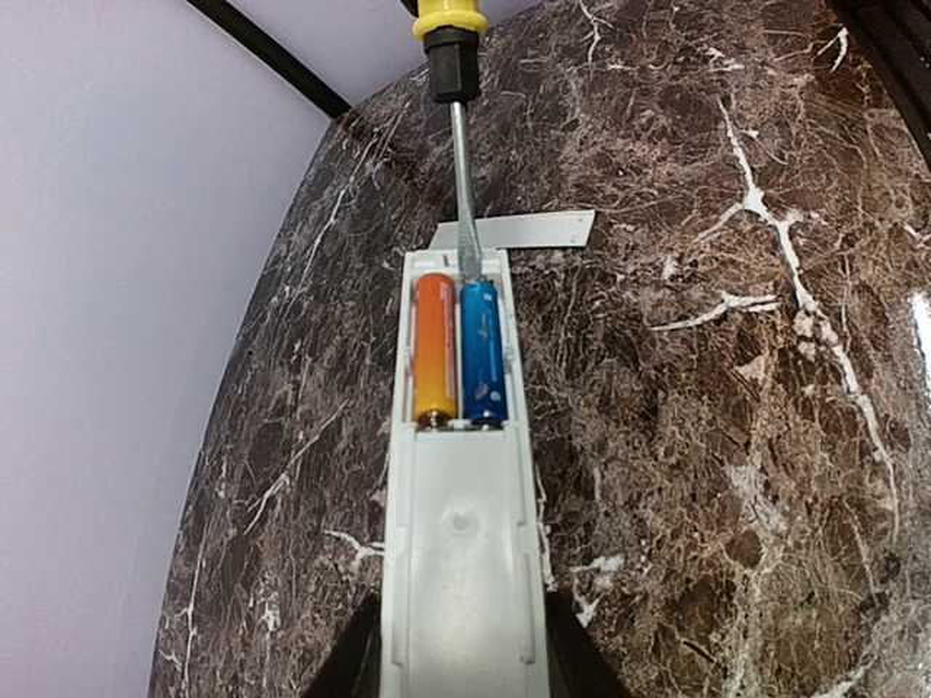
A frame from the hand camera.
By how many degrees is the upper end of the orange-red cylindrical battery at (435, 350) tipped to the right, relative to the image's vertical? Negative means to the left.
2
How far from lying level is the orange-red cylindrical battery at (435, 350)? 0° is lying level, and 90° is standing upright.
6°.
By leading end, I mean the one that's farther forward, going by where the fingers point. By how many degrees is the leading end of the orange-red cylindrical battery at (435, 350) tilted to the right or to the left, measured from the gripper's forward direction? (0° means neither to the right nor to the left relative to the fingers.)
1° right.
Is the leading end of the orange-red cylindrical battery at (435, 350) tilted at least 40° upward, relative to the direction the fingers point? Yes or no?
No.
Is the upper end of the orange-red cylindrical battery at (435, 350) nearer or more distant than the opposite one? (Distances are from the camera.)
More distant.
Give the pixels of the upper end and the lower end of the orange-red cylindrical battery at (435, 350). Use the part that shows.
(438, 274) and (432, 426)
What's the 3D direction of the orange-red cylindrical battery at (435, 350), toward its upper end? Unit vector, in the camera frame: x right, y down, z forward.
[-0.01, -0.77, 0.64]
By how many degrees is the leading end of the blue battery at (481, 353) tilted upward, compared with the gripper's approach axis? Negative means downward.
27
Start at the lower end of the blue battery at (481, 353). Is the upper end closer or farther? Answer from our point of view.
Farther.
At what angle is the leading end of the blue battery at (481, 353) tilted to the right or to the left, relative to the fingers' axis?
0°.
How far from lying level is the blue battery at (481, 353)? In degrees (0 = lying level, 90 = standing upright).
6°.
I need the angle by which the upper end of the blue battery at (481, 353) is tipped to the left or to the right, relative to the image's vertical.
4° left.
